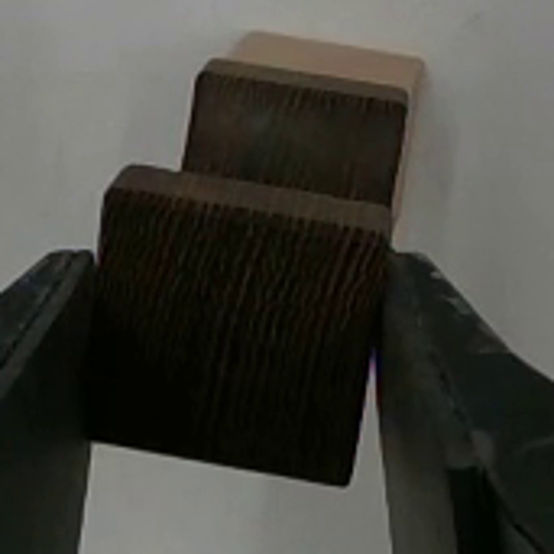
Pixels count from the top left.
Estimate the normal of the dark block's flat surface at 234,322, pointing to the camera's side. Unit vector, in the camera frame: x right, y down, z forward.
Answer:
[-0.13, 0.29, -0.95]
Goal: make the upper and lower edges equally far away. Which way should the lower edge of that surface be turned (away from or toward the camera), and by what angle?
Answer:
Turn it 19° toward the camera
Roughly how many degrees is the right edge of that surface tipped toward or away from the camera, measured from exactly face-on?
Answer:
10° toward
